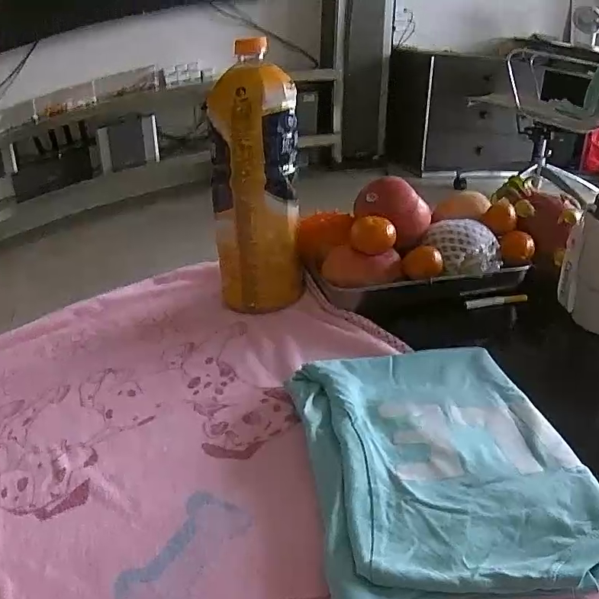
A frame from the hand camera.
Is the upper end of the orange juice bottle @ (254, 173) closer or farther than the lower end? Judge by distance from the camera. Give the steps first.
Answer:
Ends: upper (253, 37); lower (263, 312)
Axis, lower to upper (right, down, forward): x=-0.05, y=-0.90, z=-0.43
Result: Closer
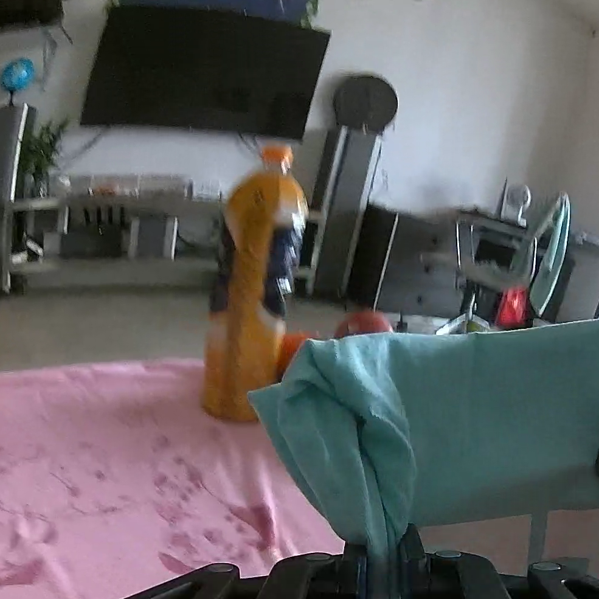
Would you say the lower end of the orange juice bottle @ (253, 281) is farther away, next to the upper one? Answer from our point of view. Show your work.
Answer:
Ends: lower (235, 420); upper (281, 145)
Axis, upper to lower (right, down, forward): x=-0.17, y=0.96, z=0.21
Result: Yes
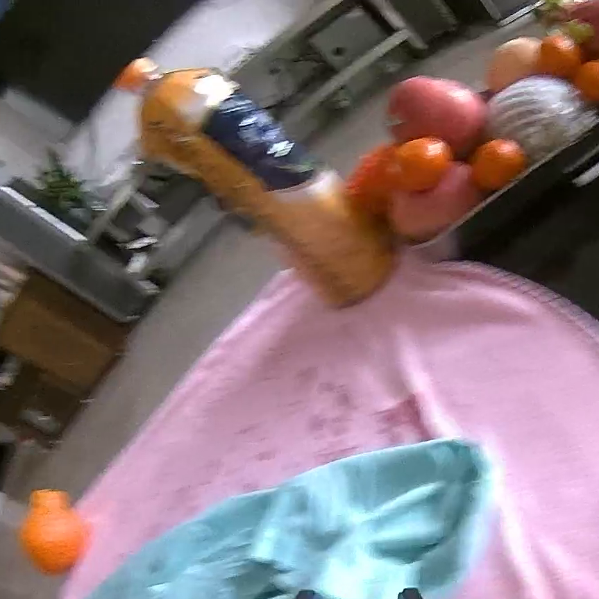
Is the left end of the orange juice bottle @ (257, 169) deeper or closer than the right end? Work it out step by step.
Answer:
Ends: left (128, 66); right (380, 283)
Axis, right to left (right, down, forward): x=-0.70, y=-0.60, z=-0.40
Result: Closer
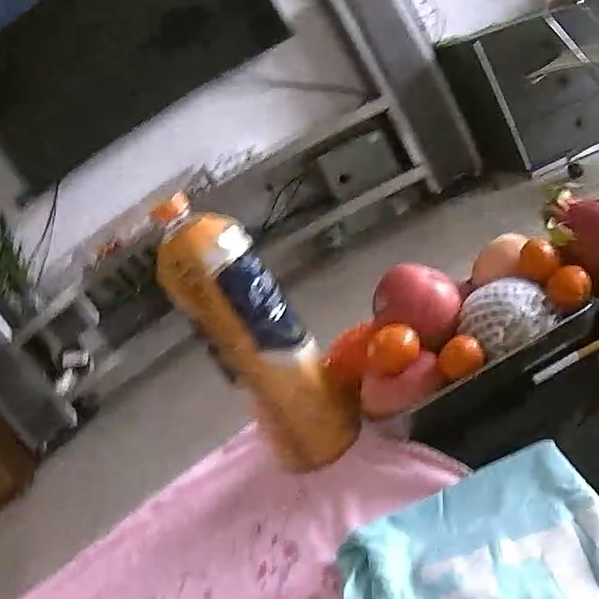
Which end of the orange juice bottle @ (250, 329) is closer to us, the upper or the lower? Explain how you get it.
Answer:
Ends: upper (168, 199); lower (334, 459)
Axis, lower to upper (right, down, forward): x=-0.49, y=-0.83, z=-0.26
Result: Upper
